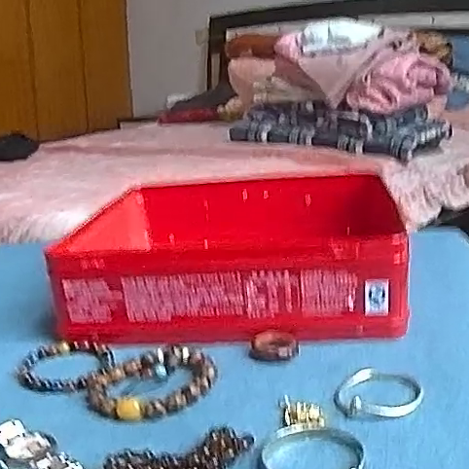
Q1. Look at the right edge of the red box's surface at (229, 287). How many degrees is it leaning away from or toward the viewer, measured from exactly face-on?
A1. toward by 9°

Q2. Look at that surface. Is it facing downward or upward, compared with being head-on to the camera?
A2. down

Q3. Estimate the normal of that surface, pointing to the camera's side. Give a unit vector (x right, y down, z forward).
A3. (-0.14, 0.26, -0.95)

